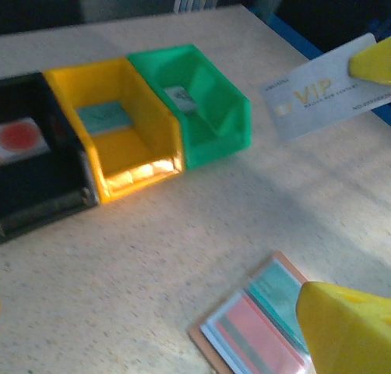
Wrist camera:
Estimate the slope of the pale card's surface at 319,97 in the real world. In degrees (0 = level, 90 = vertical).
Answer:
55°.
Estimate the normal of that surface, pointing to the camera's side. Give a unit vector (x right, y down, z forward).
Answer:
(-0.25, 0.15, -0.96)
